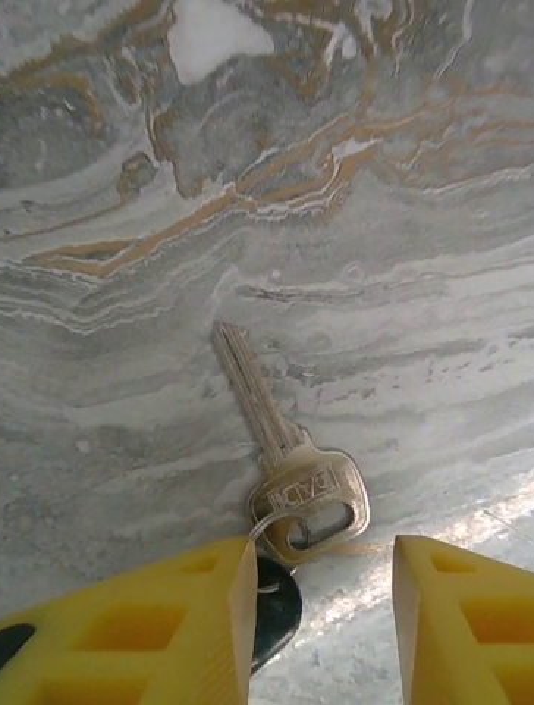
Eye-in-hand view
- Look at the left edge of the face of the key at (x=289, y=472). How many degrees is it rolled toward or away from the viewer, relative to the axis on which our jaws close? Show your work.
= Normal (right, down, forward): x=0.04, y=0.00, z=-1.00
Line between the fingertips: x=1.00, y=0.00, z=-0.10
Result: Toward by 8°
